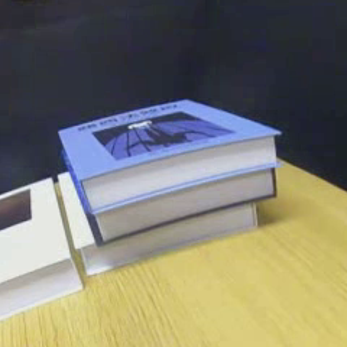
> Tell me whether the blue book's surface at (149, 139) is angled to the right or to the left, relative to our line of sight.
left
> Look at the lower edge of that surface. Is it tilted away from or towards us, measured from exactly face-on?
towards
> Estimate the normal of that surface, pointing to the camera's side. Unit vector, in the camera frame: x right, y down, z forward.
x=-0.22, y=-0.91, z=-0.34
